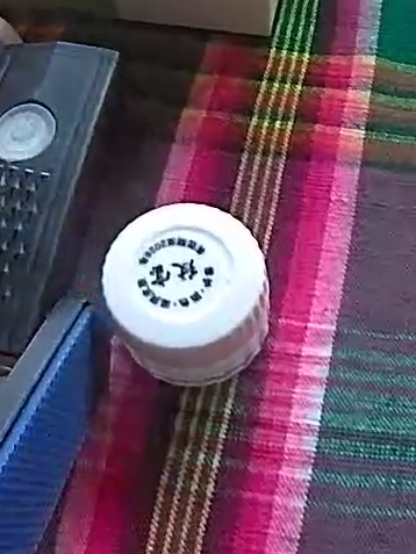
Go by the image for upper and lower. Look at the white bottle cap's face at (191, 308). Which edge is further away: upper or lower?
upper

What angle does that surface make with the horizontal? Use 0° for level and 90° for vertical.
0 degrees

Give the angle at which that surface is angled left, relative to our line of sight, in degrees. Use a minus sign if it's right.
8

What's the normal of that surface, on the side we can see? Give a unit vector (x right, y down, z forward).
(-0.10, -0.43, -0.90)

